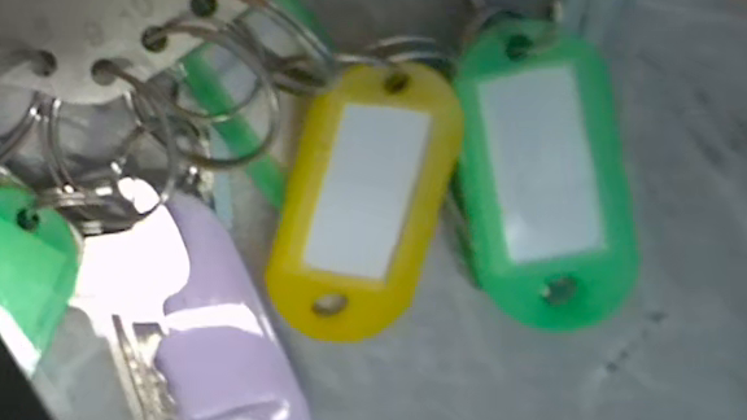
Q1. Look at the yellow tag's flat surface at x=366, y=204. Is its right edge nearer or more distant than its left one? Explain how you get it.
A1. Normal (right, down, forward): x=0.36, y=0.50, z=-0.79
Result: more distant

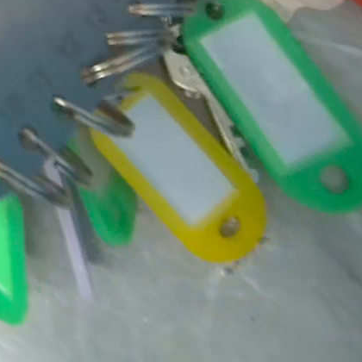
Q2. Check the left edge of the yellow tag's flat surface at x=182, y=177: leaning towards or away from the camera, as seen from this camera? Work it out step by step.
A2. Normal (right, down, forward): x=0.38, y=0.35, z=-0.86
Result: towards

